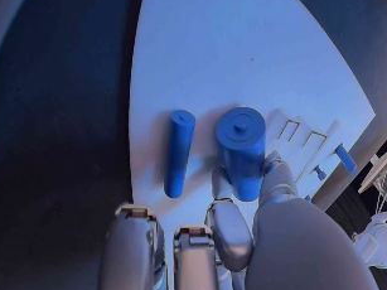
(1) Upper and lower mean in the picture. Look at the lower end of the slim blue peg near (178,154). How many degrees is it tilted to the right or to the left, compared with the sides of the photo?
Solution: Left by 7 degrees
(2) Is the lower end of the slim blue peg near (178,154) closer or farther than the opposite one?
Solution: Farther
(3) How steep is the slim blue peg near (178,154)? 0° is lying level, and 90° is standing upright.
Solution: 0 degrees
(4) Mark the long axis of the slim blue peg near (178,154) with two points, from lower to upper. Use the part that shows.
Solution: (173,197) and (184,110)
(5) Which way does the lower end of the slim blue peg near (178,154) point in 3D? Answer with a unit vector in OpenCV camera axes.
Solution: x=-0.18, y=0.81, z=0.56
